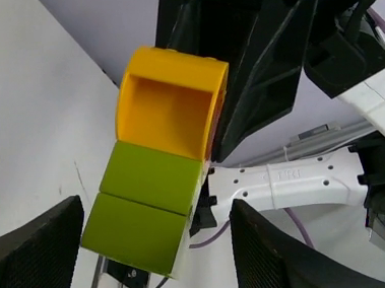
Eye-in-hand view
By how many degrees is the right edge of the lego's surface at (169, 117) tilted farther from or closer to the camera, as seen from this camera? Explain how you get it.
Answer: Normal (right, down, forward): x=-0.17, y=0.10, z=-0.98
Result: 13° closer
